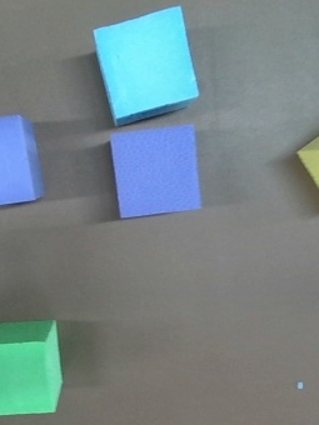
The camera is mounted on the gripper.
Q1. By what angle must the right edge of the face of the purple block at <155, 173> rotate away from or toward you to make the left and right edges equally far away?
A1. turn it toward me by 4°

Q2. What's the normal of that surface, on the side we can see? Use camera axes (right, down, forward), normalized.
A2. [0.07, 0.05, -1.00]

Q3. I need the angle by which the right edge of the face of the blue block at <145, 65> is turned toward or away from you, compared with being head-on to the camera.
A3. away by 2°

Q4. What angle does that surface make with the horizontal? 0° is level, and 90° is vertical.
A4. 1°

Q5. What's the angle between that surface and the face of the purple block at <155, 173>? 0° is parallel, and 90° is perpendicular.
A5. 1°

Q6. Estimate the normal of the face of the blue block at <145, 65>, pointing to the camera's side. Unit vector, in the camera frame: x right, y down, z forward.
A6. [0.06, 0.06, -1.00]

